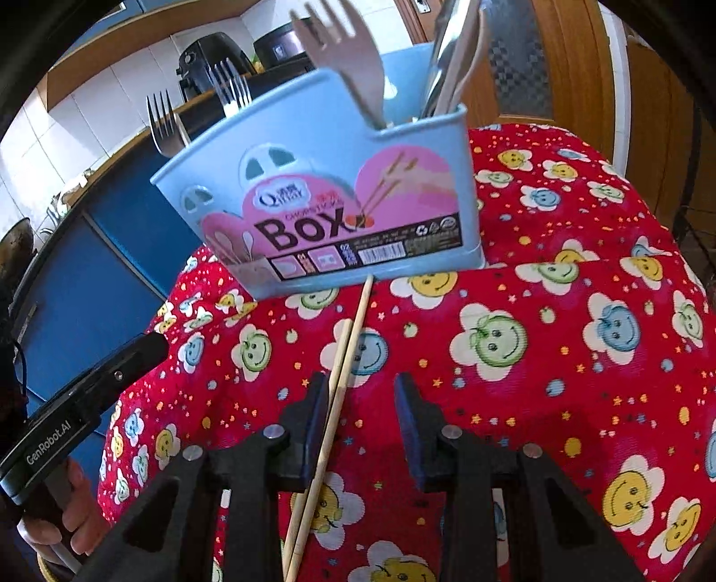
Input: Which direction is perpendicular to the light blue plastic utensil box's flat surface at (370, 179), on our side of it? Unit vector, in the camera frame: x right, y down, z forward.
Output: [-0.05, 0.76, -0.65]
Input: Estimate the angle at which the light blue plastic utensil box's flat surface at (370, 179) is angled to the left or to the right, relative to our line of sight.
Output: 1° left
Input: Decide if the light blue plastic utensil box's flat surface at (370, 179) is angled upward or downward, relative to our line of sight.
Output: down
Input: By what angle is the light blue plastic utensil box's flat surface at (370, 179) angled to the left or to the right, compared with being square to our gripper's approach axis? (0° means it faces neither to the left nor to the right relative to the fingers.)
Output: 4° left
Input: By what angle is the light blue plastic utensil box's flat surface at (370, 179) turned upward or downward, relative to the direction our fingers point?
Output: 39° down
